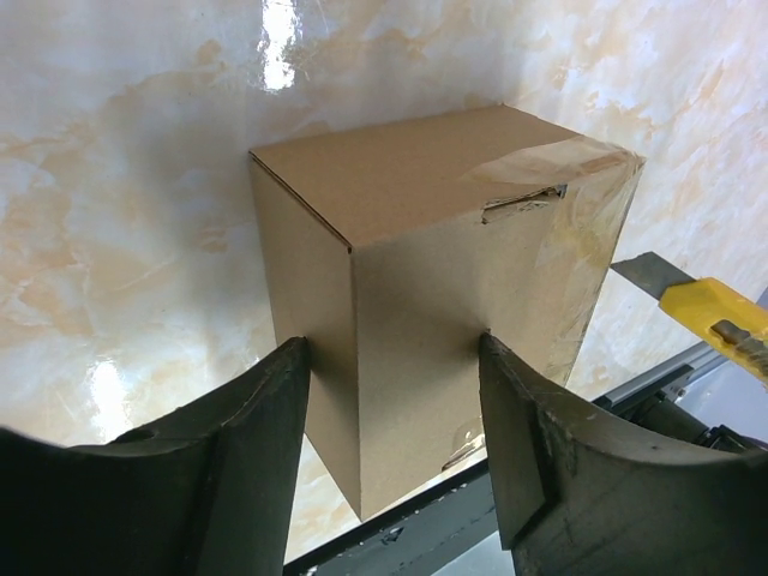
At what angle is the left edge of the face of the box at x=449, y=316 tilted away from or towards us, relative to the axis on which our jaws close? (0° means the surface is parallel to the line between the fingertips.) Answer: towards by 34 degrees
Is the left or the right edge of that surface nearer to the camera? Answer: left
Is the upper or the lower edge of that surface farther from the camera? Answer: lower
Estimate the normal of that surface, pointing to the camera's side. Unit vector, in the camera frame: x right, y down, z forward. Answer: [0.53, 0.51, -0.68]
